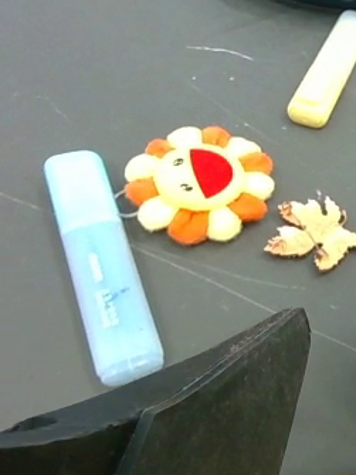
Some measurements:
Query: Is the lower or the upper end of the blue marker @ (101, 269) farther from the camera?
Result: The upper end.
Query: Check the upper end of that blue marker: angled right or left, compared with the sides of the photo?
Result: Left.
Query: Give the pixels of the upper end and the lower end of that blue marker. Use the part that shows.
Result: (69, 152) and (131, 380)
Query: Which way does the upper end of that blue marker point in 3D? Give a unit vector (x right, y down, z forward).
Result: [-0.24, -0.77, 0.59]
